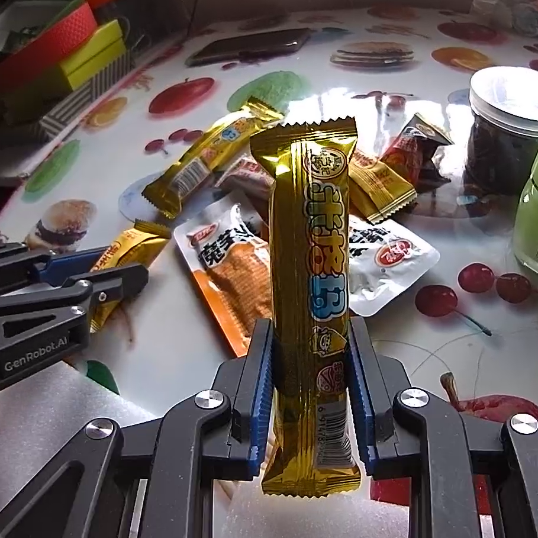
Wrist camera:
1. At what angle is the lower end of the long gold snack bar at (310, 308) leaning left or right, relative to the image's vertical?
0°.
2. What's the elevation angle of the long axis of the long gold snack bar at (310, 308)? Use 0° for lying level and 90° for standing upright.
34°.
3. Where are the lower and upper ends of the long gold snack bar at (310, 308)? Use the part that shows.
(309, 496) and (309, 119)
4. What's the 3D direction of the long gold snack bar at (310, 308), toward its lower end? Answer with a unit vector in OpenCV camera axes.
x=-0.01, y=1.00, z=-0.02
